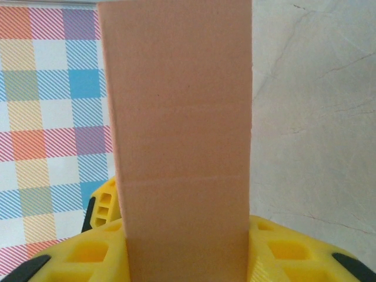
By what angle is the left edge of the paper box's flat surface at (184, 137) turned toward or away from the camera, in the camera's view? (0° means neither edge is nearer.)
toward the camera by 2°
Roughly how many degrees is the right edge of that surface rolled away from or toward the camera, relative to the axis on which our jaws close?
away from the camera by 3°
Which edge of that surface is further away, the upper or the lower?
the lower edge
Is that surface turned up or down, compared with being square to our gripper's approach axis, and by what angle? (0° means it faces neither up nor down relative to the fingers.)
up by 14°
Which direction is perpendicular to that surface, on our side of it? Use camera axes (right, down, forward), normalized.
x=0.05, y=0.20, z=-0.98
